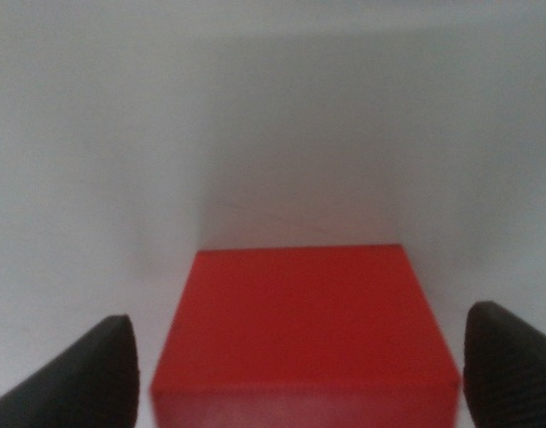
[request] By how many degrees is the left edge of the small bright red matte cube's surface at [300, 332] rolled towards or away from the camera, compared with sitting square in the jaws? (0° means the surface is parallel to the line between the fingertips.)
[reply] towards the camera by 3°
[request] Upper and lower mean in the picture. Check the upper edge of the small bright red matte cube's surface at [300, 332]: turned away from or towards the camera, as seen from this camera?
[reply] away from the camera
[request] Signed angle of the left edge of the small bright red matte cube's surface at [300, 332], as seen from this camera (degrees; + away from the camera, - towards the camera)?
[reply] -3
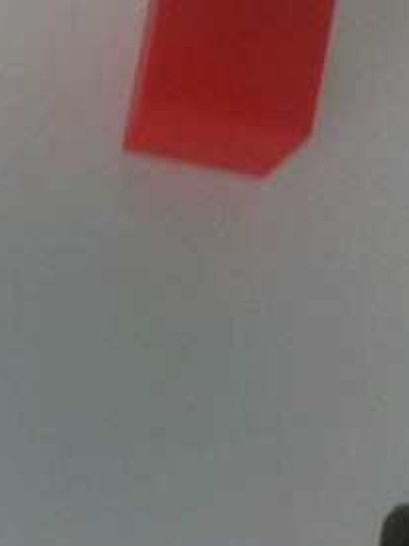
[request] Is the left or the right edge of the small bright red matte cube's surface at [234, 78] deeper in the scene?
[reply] the right edge
